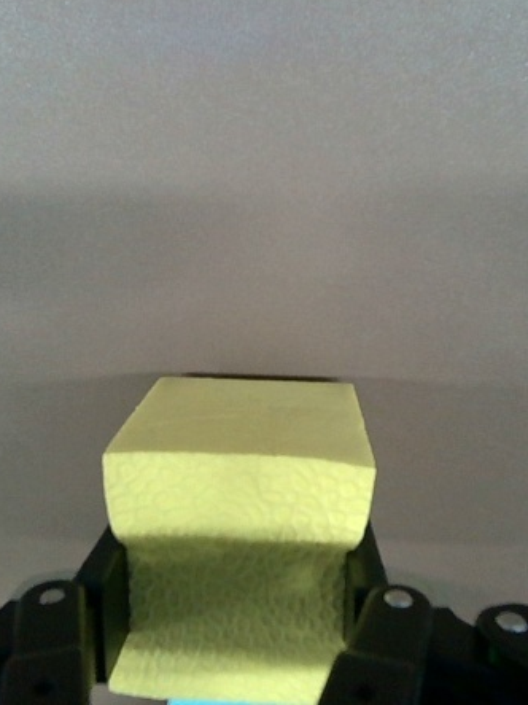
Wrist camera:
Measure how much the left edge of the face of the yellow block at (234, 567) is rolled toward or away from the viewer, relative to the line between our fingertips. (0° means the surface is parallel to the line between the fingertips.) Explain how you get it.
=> Normal (right, down, forward): (-0.03, 0.22, -0.97)
Line between the fingertips: (1.00, -0.02, -0.03)
Result: 0°.
